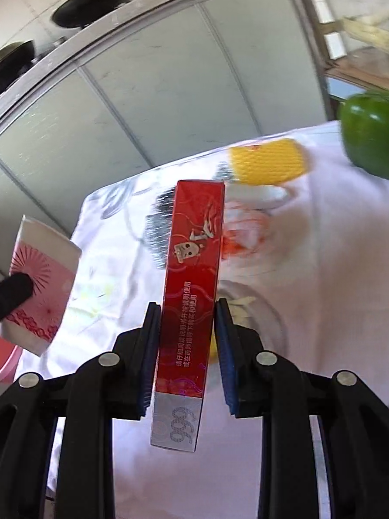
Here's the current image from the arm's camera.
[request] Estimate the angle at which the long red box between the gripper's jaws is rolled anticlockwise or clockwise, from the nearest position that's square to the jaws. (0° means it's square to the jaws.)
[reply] 6 degrees clockwise
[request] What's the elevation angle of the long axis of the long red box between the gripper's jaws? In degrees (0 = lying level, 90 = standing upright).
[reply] 22 degrees
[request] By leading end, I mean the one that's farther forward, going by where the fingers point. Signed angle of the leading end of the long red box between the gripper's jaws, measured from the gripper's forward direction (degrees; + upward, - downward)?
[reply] 63
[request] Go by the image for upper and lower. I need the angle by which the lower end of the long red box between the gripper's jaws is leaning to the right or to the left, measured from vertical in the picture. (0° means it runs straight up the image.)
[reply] 6 degrees left
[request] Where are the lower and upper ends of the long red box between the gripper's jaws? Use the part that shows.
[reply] (173, 451) and (199, 179)
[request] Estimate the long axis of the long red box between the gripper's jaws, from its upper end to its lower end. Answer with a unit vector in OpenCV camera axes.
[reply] (-0.09, 0.98, -0.15)
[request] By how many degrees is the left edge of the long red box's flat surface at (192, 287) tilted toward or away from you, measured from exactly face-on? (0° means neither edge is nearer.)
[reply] 0 degrees
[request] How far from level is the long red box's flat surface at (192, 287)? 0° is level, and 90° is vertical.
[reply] 38 degrees
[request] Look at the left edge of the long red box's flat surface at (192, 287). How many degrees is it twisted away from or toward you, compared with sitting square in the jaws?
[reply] 1 degree away
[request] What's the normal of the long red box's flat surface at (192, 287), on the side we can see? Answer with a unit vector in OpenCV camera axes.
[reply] (0.01, -0.13, -0.99)
